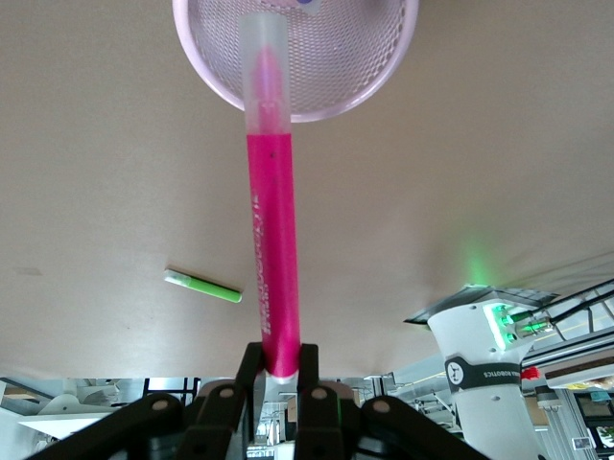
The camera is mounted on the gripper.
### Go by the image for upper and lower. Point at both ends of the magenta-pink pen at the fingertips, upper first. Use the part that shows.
(262, 12) and (283, 380)

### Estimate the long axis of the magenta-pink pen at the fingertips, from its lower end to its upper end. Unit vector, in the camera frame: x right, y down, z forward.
x=-0.02, y=-0.94, z=-0.33

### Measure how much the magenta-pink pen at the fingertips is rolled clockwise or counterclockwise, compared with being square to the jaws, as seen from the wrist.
1° counterclockwise.

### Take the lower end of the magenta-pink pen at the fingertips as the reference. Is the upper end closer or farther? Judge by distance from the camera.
Closer.

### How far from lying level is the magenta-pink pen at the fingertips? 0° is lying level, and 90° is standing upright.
39°.

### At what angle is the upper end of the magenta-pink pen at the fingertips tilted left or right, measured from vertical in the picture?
3° left.

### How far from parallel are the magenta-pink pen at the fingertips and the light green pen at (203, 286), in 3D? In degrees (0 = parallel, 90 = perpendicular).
56°.

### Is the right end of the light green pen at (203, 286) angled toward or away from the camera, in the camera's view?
Away.

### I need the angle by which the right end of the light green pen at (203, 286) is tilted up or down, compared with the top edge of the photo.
17° down.

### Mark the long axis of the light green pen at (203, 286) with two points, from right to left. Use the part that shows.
(241, 298) and (163, 274)

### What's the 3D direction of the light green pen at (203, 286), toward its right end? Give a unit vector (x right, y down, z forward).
x=0.68, y=0.36, z=0.63

